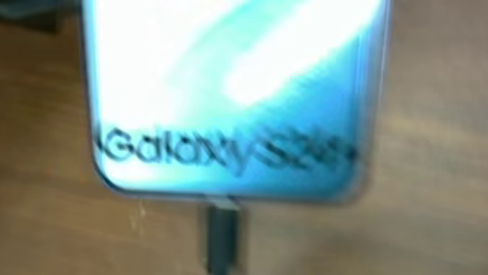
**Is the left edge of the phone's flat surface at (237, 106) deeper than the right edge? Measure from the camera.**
yes

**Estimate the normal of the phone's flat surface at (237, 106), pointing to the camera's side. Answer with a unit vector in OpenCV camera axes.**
(-0.15, 0.03, -0.99)

